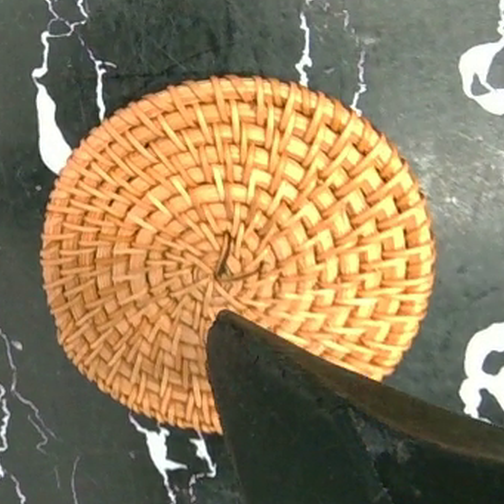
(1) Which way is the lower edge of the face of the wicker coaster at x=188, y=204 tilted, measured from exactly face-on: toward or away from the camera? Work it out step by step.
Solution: Normal (right, down, forward): x=0.04, y=0.32, z=-0.95
Result: away from the camera
